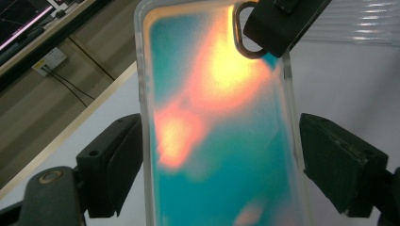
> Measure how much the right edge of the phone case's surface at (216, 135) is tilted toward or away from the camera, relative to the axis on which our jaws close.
1 degree toward the camera
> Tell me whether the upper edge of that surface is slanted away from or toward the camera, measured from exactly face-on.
Away from the camera
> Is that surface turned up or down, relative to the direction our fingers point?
Up
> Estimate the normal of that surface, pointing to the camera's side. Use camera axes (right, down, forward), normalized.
x=-0.02, y=-0.30, z=-0.95
